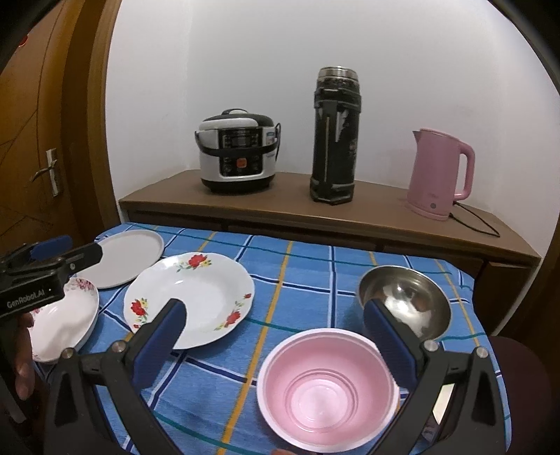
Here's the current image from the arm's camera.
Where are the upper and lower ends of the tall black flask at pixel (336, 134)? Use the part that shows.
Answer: (337, 66) and (330, 204)
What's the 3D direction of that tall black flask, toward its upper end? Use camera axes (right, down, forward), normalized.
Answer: [0.02, -0.90, -0.43]
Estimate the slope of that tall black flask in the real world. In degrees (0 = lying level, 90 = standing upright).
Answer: 88°
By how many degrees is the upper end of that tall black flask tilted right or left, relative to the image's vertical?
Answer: 3° right
